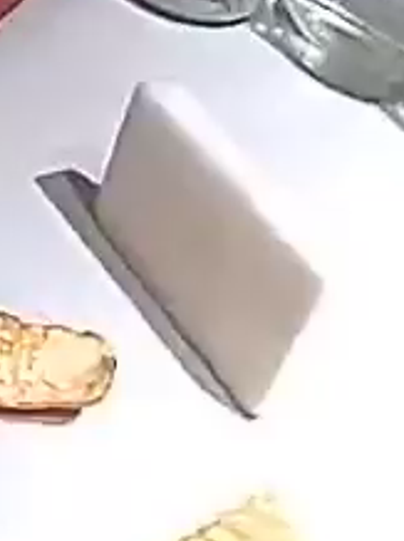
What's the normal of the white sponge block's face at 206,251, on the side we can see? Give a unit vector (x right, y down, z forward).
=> [-0.71, 0.19, -0.68]
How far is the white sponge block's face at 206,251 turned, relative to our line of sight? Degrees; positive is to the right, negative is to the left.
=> -46
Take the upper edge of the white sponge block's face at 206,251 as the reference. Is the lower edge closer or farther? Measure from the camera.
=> farther
